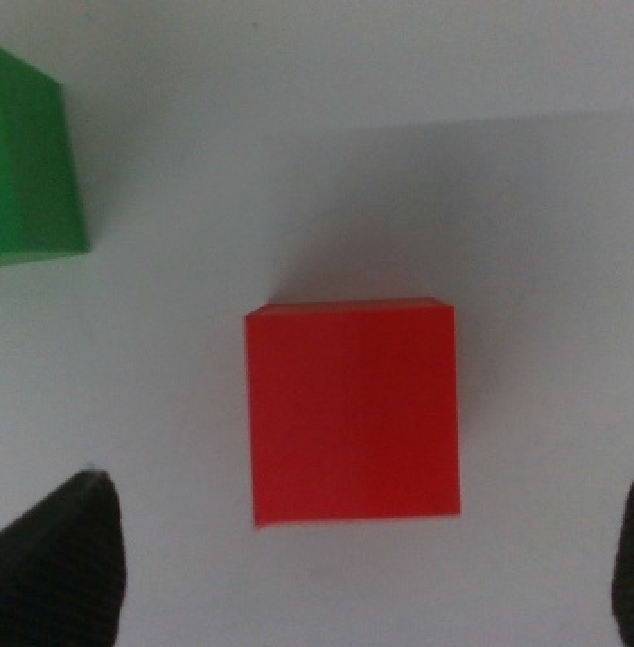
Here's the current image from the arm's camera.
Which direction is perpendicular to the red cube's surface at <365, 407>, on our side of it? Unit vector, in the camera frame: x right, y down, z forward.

[-0.02, 0.10, -0.99]

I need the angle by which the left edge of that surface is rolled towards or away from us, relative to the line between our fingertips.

1 degree away.

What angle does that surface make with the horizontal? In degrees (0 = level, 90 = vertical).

0 degrees.

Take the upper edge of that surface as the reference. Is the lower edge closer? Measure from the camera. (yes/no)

No.

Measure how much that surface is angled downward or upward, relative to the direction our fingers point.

15 degrees up.

